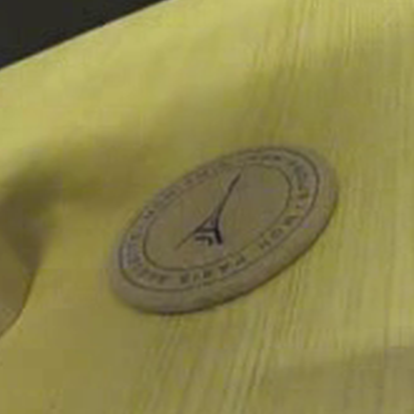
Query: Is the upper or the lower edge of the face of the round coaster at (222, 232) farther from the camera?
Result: Upper.
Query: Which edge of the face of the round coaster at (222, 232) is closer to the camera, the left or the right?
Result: Right.
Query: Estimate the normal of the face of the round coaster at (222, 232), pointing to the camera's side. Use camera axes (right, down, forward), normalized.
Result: (-0.48, -0.72, -0.50)
